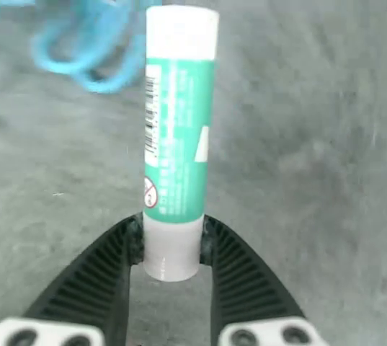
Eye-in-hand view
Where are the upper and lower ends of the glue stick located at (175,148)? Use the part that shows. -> (182,5) and (169,281)
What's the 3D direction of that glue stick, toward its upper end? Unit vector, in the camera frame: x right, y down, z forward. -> x=0.06, y=-0.95, z=-0.32
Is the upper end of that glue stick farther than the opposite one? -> Nope.
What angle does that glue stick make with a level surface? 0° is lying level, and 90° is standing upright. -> 8°.
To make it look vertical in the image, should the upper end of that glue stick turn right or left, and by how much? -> Turn it left by 3°.
